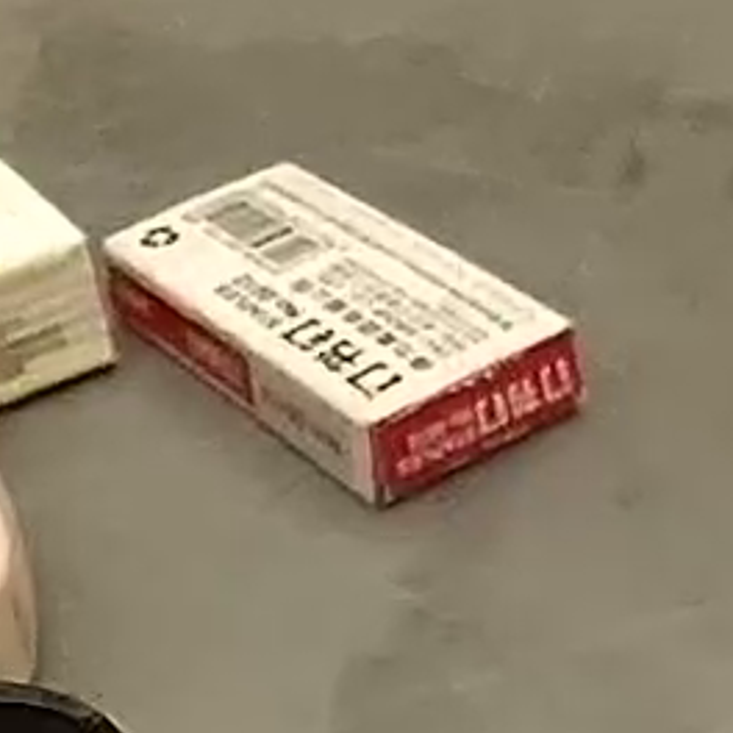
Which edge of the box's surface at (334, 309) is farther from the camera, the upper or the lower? the upper edge
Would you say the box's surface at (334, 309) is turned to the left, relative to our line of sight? yes
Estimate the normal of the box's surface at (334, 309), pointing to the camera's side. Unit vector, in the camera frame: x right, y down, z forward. x=-0.08, y=-0.80, z=-0.59
